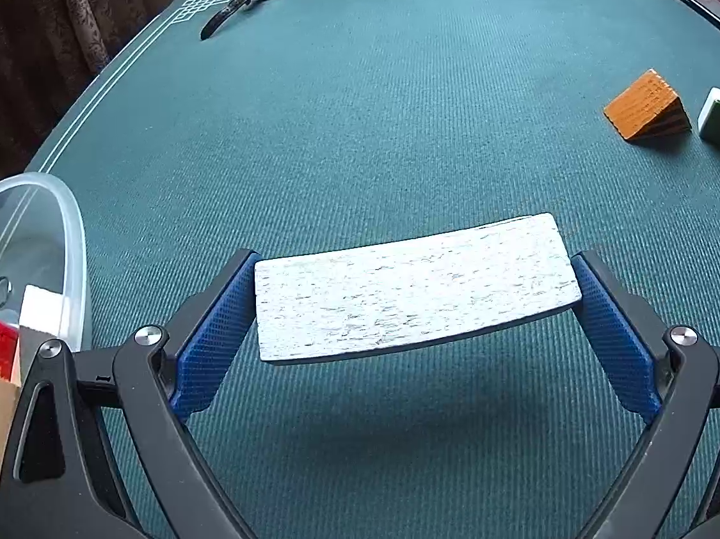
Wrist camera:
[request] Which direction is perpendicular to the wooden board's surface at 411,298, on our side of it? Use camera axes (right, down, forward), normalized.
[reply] [-0.13, -0.40, -0.91]
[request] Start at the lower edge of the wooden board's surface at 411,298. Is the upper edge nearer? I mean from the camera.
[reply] nope
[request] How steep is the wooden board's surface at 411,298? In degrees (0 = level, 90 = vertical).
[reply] 6 degrees
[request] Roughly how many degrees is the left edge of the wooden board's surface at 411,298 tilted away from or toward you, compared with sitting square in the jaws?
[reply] away by 2 degrees
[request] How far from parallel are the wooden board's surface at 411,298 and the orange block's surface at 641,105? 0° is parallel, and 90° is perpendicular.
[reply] 45 degrees
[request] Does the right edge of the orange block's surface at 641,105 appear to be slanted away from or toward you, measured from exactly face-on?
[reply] toward
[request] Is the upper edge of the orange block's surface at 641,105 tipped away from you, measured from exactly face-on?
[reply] yep
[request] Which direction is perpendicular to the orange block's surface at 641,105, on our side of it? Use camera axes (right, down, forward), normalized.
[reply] [-0.79, -0.23, -0.56]
